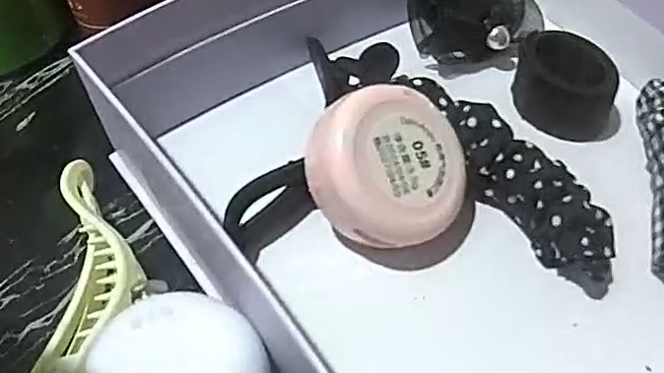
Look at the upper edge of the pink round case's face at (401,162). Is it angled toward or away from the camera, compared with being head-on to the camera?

away from the camera

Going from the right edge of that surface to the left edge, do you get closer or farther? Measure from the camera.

closer

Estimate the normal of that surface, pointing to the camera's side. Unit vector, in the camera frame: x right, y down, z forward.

(0.42, -0.17, -0.89)

